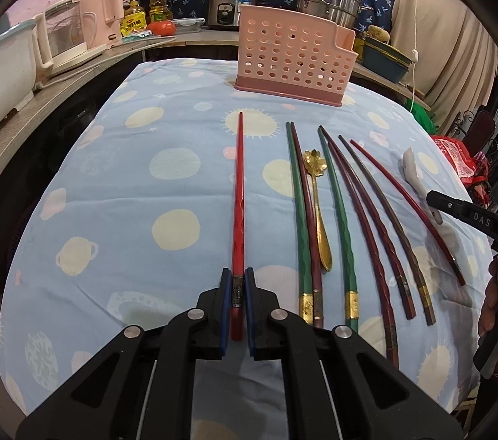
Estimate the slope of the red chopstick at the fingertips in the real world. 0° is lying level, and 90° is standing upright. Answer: 2 degrees.
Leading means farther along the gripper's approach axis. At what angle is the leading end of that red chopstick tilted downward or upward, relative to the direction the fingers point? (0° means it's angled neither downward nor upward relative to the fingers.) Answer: Up by 40 degrees.
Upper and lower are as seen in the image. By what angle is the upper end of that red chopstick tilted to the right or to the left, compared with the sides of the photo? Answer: Right by 1 degree.
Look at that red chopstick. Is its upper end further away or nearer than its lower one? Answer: Further away.
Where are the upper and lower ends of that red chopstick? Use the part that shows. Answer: (240, 112) and (237, 340)
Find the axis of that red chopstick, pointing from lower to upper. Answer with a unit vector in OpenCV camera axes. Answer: x=-0.02, y=-0.83, z=0.56
